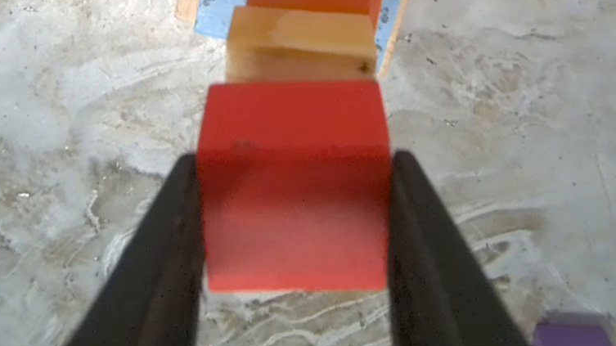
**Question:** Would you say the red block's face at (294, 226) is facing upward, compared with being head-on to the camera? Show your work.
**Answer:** Normal (right, down, forward): x=0.01, y=0.68, z=-0.73
Result: no

